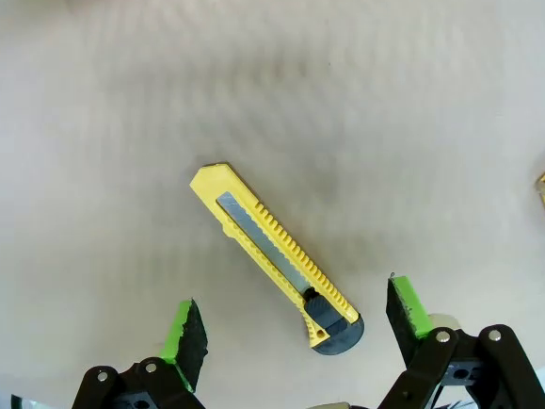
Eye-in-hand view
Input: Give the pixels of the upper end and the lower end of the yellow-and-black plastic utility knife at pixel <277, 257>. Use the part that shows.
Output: <202, 166> and <355, 345>
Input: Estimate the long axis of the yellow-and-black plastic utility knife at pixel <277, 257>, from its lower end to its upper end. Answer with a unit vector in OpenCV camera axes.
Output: (-0.61, -0.76, -0.24)
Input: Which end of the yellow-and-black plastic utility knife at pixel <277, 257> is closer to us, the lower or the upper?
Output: upper
